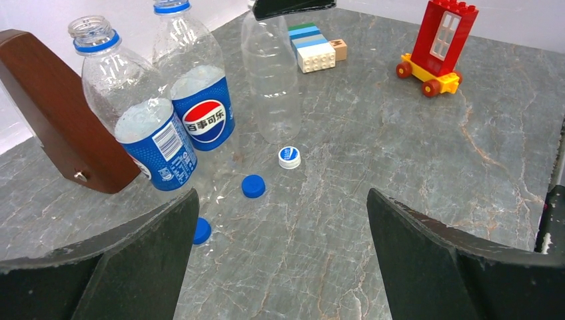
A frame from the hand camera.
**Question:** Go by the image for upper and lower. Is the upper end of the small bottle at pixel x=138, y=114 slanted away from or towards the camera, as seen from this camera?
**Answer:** Towards

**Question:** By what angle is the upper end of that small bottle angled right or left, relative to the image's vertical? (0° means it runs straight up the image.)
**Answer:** Left by 31°

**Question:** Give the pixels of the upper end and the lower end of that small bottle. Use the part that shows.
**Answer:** x=81, y=18 and x=184, y=192

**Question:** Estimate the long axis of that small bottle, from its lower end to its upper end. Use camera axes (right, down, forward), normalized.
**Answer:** x=-0.16, y=-0.72, z=-0.67

